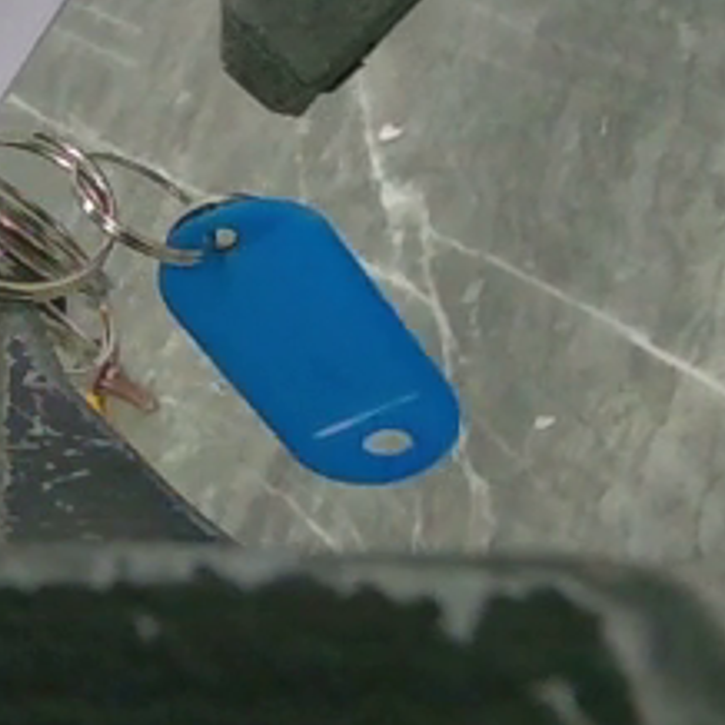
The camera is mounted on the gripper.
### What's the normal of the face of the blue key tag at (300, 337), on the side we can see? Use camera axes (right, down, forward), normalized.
x=0.22, y=0.49, z=-0.84

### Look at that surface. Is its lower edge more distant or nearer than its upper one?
More distant.

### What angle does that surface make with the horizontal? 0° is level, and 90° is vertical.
76 degrees.

